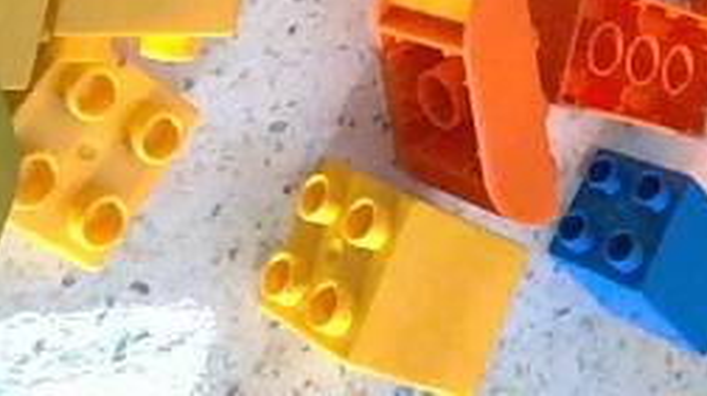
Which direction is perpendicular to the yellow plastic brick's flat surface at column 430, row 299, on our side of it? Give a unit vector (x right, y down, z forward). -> x=0.59, y=0.28, z=-0.76
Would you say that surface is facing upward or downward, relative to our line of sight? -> Down.
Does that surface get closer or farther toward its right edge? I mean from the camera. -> Farther.
